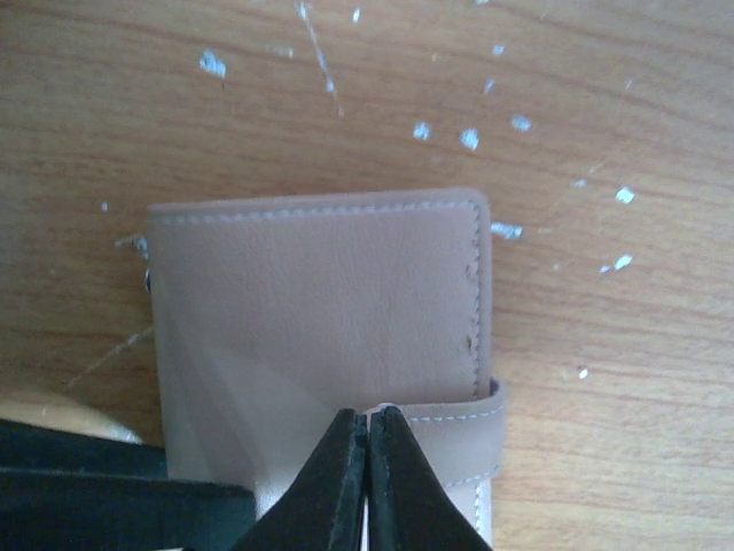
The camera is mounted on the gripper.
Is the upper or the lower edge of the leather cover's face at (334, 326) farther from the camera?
the lower edge
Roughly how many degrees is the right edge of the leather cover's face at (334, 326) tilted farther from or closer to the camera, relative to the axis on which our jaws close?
farther from the camera by 7 degrees
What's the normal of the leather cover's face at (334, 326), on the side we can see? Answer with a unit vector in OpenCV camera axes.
[0.10, 0.11, -0.99]
